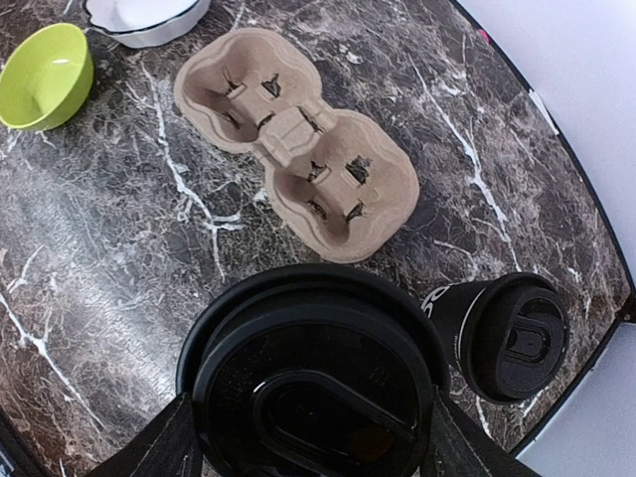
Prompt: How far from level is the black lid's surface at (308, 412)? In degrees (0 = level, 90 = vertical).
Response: 6 degrees

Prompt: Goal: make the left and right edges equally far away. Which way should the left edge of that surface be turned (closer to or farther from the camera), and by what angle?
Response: Turn it farther from the camera by 3 degrees

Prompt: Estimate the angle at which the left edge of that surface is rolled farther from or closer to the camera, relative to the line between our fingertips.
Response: Closer to the camera by 3 degrees

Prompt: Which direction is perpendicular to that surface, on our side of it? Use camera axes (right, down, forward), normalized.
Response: [0.08, 0.02, -1.00]

